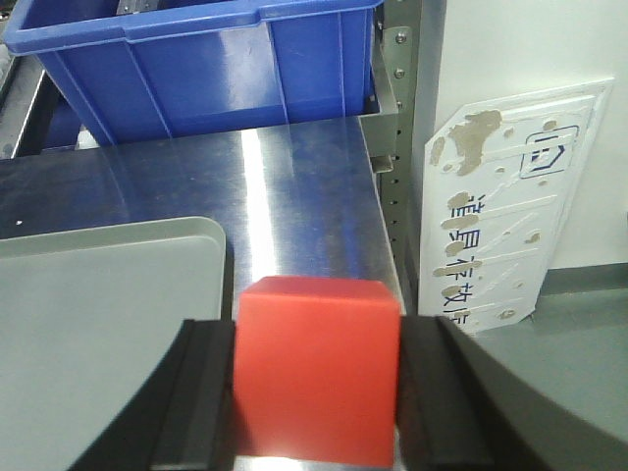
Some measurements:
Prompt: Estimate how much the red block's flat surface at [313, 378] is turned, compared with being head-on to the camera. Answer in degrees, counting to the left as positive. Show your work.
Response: Normal (right, down, forward): (0.00, 0.05, -1.00)
Result: 0

